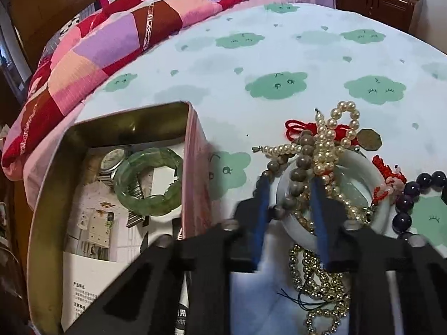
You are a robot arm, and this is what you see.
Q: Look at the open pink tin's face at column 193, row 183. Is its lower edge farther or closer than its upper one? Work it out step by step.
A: Normal (right, down, forward): [0.97, -0.18, -0.19]
Result: closer
